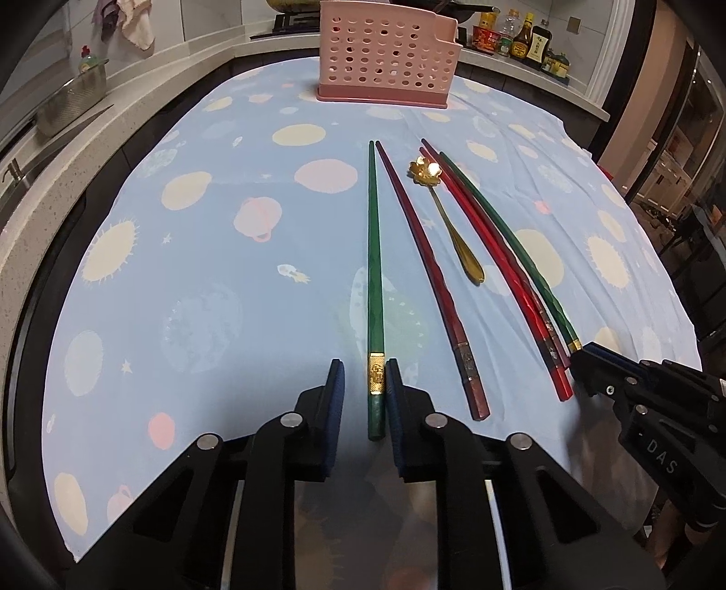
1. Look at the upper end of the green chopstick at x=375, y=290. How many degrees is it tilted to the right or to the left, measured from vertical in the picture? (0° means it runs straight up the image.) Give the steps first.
Ends: upper x=371, y=141; lower x=376, y=440
Result: 1 deg left
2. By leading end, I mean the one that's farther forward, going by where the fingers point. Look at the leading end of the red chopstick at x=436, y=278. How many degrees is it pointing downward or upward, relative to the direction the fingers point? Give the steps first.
Ends: upper x=376, y=141; lower x=482, y=420
Axis, lower to upper (right, down, forward): x=-0.18, y=-0.85, z=0.50
Fingers: x=-0.01, y=-0.27, z=0.96
Result: 44 deg up
